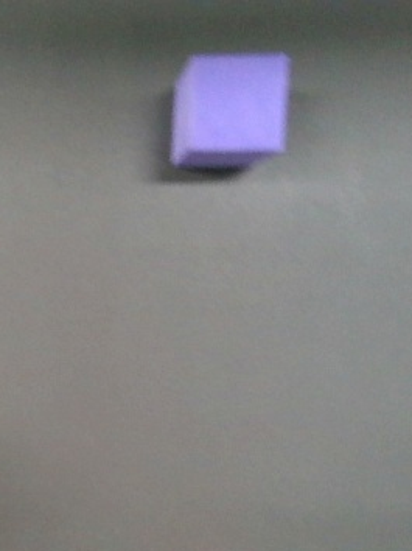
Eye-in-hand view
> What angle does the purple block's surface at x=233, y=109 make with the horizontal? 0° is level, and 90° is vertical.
2°.
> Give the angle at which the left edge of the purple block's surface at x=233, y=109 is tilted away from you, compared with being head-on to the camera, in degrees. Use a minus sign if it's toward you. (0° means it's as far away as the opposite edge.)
-13
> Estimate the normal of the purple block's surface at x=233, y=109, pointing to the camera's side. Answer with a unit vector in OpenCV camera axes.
(0.20, -0.03, -0.98)
